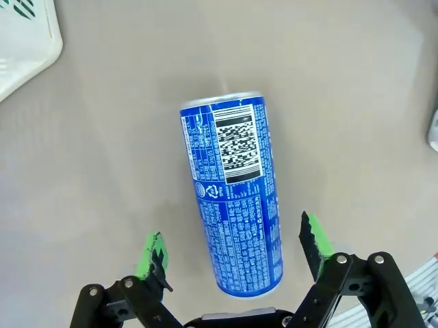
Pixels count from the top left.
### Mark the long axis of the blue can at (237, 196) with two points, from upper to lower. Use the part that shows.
(219, 95) and (254, 297)

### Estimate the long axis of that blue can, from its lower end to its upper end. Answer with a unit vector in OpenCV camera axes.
(-0.18, -0.96, -0.21)

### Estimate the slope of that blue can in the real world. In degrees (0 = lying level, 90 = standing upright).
0°

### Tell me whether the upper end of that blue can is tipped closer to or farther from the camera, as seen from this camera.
closer

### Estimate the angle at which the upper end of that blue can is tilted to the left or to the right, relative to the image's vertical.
left by 10°

